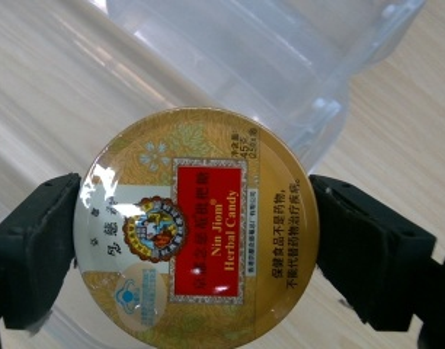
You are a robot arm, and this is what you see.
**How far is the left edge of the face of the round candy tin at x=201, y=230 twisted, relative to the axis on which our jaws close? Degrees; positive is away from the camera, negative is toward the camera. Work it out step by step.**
Normal (right, down, forward): [0.20, -0.06, -0.98]
Line between the fingertips: [0.98, 0.01, 0.18]
Result: -1

